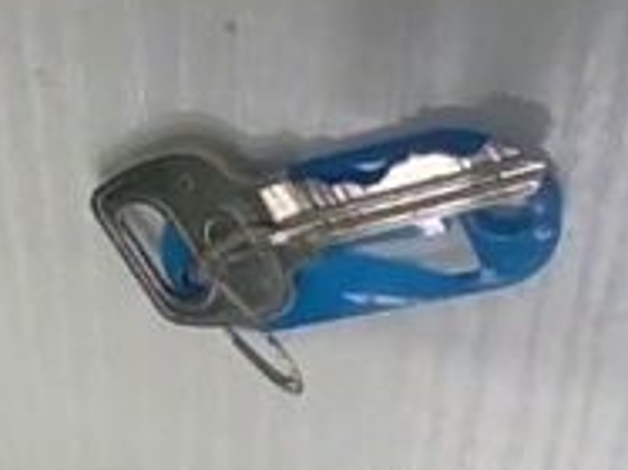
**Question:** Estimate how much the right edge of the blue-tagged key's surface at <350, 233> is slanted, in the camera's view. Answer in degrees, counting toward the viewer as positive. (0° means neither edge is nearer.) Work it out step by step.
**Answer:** Normal (right, down, forward): [-0.24, 0.61, -0.76]
Result: 16

